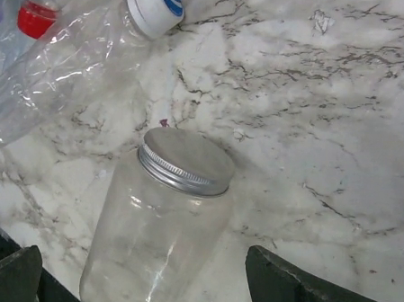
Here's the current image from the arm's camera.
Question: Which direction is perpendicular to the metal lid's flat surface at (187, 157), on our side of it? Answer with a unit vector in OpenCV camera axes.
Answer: (0.42, -0.84, -0.35)

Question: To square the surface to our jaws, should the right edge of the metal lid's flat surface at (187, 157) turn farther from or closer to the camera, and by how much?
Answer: turn it 22 degrees closer to the camera

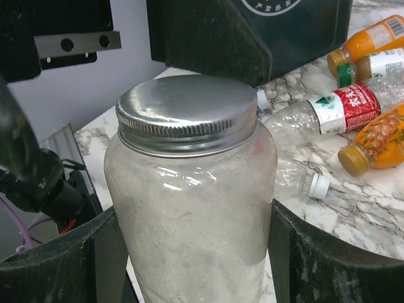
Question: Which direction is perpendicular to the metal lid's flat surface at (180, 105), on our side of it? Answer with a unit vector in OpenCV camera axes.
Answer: (-0.05, -0.85, -0.52)

